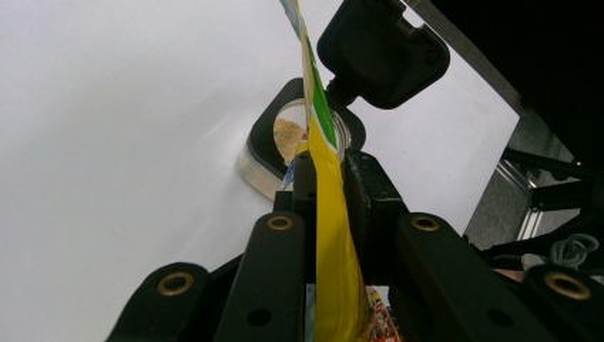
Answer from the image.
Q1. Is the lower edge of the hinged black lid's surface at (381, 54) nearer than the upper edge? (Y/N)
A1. N

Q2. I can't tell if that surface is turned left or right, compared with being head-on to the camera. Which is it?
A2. left

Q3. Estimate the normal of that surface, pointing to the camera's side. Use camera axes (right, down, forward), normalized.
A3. [-0.49, 0.74, -0.46]

